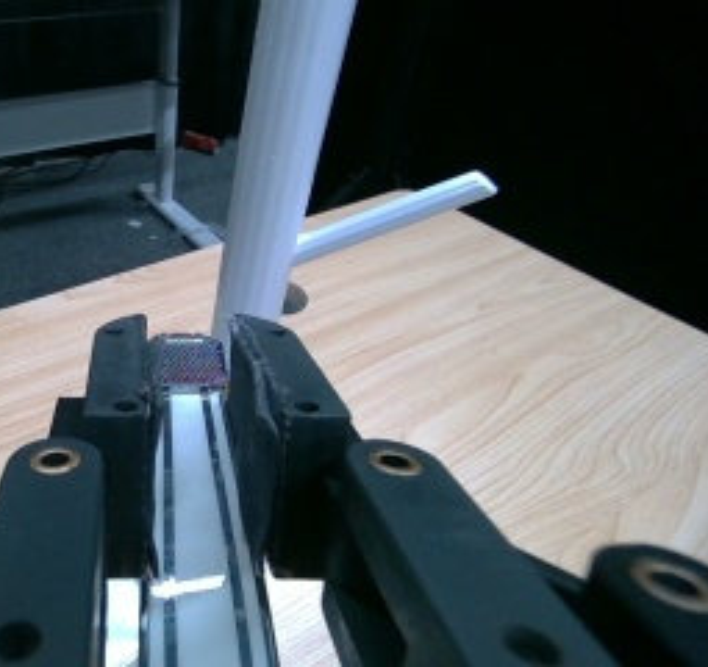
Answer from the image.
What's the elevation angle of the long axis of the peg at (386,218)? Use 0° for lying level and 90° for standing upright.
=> 34°
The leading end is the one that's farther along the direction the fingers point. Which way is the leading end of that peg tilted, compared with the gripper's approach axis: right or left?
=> Left
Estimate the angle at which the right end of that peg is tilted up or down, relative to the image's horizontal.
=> Up by 21°
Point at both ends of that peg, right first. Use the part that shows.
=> (493,178) and (292,254)
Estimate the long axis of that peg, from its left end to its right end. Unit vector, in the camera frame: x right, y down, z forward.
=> [0.94, -0.29, -0.18]
